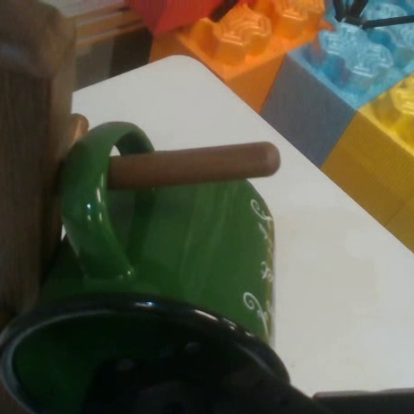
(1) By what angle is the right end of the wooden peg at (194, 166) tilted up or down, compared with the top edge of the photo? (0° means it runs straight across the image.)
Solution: Up by 5°
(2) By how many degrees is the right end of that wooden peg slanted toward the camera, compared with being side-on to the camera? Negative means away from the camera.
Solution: 24
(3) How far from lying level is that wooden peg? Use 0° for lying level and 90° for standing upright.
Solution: 35°
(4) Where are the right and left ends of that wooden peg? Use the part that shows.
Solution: (280, 159) and (106, 173)
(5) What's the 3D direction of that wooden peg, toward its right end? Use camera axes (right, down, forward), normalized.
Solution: x=0.92, y=-0.05, z=-0.38
